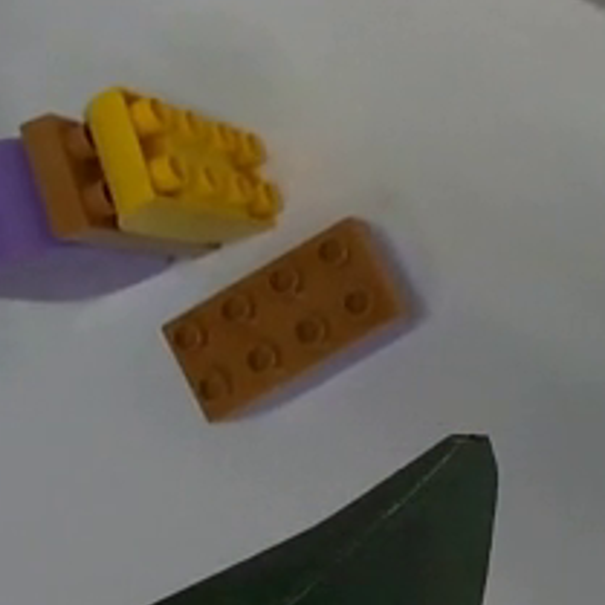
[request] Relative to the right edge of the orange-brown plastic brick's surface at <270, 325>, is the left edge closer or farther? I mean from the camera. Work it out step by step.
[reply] Normal (right, down, forward): x=-0.45, y=-0.05, z=-0.89
Result: farther
